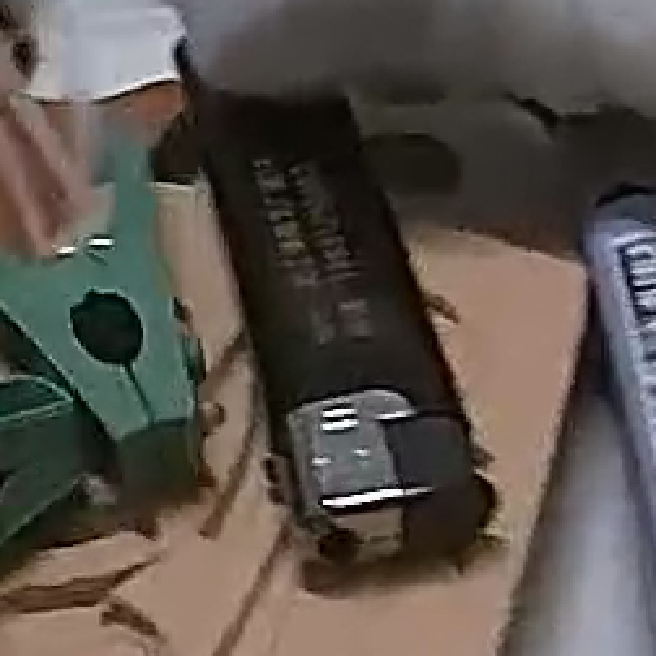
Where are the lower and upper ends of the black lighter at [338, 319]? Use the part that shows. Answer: [405, 578] and [258, 63]
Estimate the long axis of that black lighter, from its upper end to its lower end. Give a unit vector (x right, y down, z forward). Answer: x=0.20, y=0.70, z=-0.68
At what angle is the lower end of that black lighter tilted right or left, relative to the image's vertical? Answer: 16° right
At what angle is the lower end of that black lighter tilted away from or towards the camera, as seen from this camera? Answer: 45° towards
